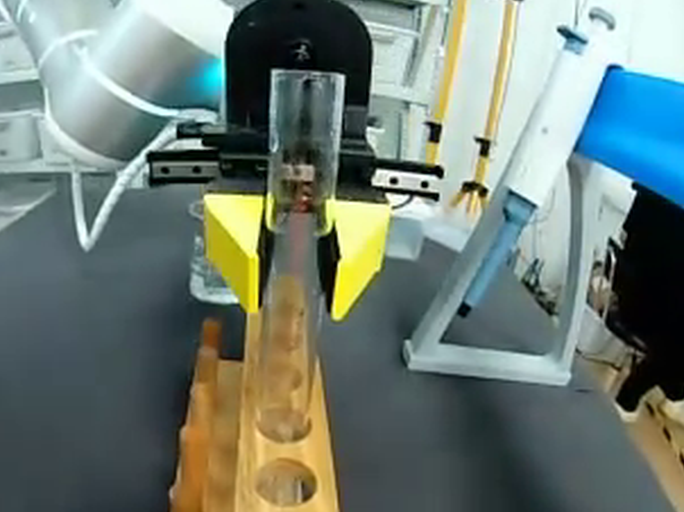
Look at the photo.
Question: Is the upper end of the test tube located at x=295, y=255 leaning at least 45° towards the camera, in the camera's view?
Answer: no

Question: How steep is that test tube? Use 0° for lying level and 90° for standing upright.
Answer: 85°

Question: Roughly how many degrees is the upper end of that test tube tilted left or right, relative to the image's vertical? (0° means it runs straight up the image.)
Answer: right by 4°

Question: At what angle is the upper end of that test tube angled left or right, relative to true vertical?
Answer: left by 3°

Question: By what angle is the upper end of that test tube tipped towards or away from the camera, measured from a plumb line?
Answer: away by 4°

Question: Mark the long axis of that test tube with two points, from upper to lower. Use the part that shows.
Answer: x=307, y=71 and x=280, y=441

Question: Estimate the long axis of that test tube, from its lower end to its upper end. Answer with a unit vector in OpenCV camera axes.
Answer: x=0.11, y=-0.95, z=-0.30

